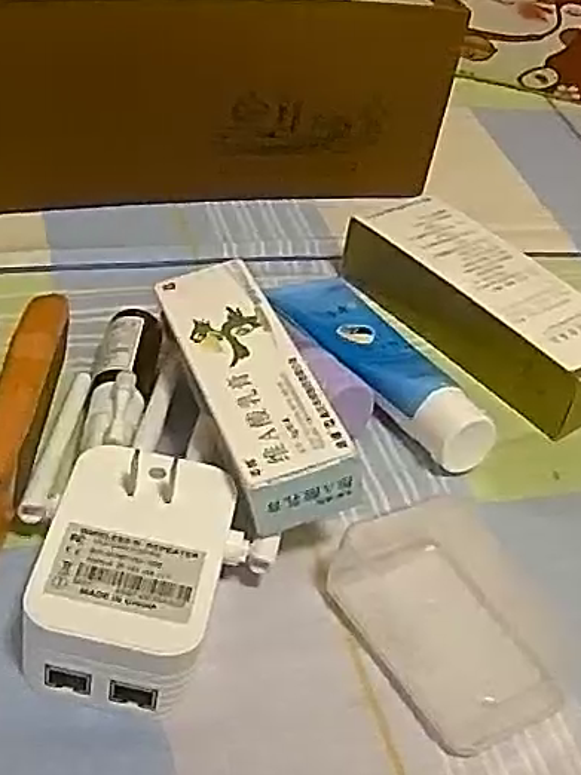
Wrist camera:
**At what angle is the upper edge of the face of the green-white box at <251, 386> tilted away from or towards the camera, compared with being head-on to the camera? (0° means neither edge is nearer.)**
48 degrees away

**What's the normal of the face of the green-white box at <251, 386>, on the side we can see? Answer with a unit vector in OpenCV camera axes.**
(-0.10, -0.74, -0.67)

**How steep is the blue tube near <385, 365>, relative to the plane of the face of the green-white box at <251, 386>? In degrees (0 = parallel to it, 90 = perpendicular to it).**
7 degrees

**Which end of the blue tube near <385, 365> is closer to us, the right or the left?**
right

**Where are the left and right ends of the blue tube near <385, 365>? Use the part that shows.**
<287, 270> and <480, 462>

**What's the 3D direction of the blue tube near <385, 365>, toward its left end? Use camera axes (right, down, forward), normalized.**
(-0.41, -0.48, 0.78)

